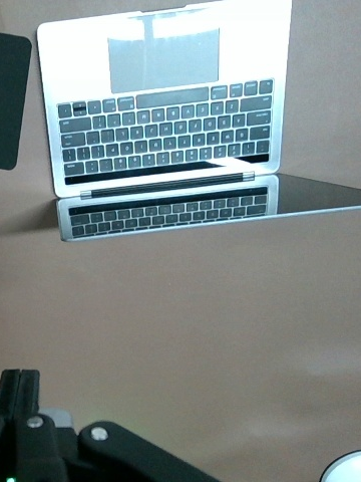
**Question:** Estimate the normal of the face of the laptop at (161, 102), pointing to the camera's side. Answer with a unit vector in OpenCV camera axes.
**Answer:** [0.33, 0.31, -0.89]

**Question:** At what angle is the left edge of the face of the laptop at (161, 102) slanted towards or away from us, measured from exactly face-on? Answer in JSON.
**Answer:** {"direction": "towards", "degrees": 17}

